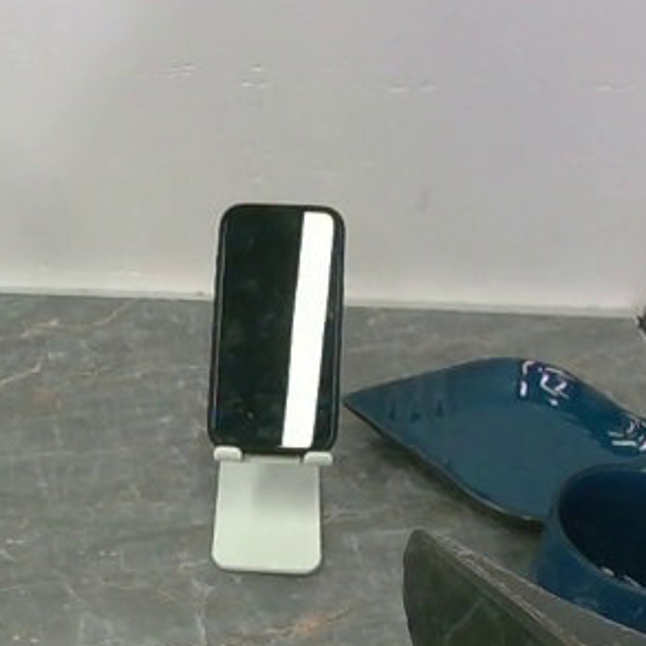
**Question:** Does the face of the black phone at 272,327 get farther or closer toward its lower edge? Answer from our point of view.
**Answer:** Closer.

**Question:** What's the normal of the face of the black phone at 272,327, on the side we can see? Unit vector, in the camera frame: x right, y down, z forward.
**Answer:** x=0.03, y=-0.25, z=-0.97

